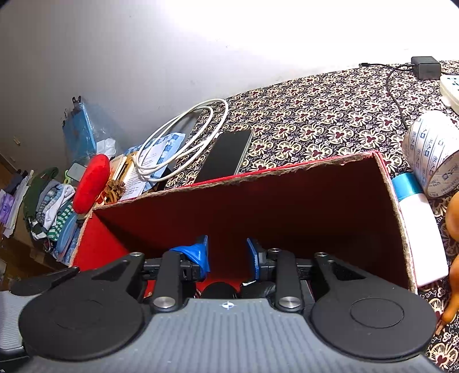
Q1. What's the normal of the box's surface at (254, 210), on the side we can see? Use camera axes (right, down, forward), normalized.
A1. [-0.23, 0.69, -0.69]

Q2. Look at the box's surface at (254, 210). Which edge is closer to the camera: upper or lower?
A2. the upper edge

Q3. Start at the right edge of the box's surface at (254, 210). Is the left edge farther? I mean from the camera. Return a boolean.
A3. true

